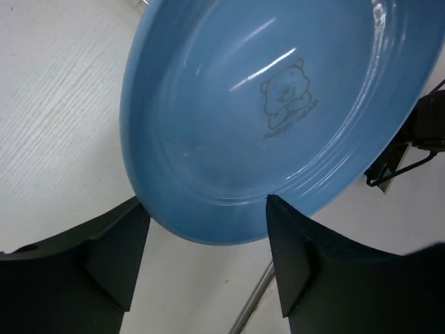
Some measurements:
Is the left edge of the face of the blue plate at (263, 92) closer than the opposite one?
yes
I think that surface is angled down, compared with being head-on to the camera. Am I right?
yes
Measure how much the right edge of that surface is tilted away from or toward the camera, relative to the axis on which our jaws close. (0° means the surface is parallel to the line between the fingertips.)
away from the camera by 28 deg
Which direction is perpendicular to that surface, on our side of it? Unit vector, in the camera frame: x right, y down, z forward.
[0.48, 0.53, -0.70]
